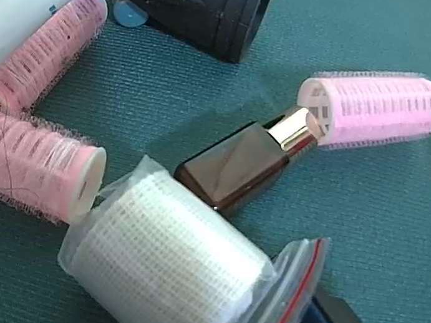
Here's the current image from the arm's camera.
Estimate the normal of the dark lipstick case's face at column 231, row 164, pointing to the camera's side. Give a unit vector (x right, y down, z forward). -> (0.28, -0.45, -0.85)
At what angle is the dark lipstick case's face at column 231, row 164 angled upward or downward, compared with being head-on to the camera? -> 28° upward
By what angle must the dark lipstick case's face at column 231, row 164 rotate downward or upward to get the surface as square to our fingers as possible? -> Turn it 44° downward
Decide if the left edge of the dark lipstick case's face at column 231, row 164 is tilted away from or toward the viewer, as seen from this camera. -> Toward the viewer
